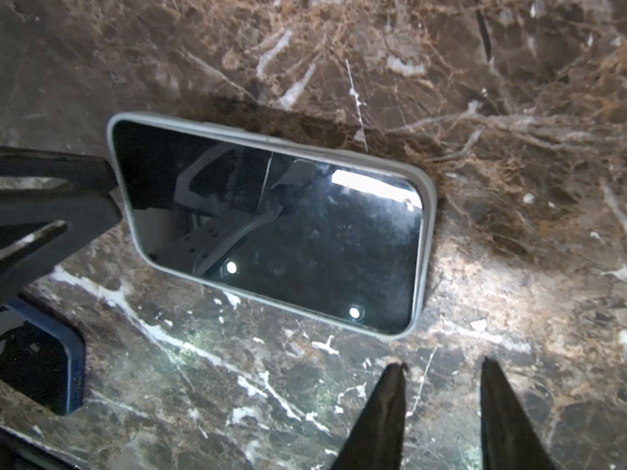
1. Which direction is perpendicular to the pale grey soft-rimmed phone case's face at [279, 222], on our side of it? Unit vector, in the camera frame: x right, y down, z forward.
[-0.53, 0.37, -0.76]
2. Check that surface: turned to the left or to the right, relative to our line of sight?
To the left.
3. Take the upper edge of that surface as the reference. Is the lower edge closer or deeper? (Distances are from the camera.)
Deeper.
